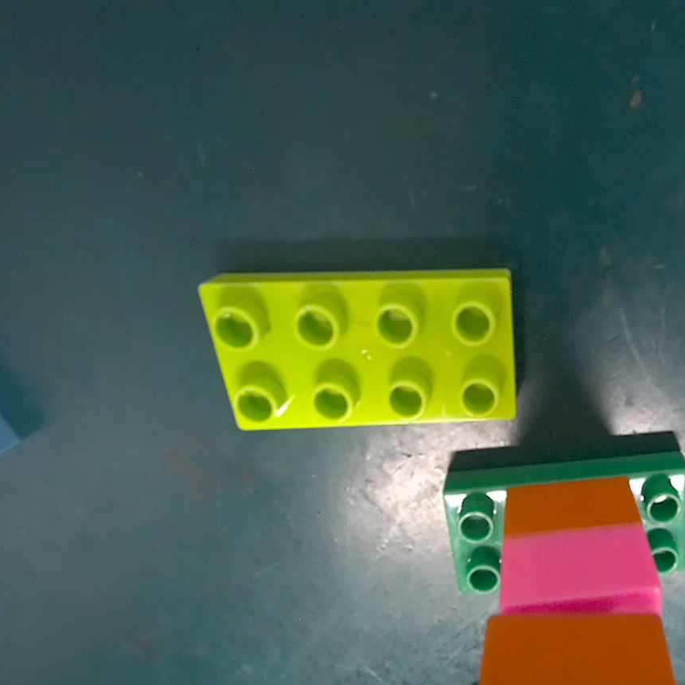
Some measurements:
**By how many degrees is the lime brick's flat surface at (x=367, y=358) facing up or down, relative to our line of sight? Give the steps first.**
Normal (right, down, forward): (-0.31, 0.24, -0.92)
Result: Down by 16°

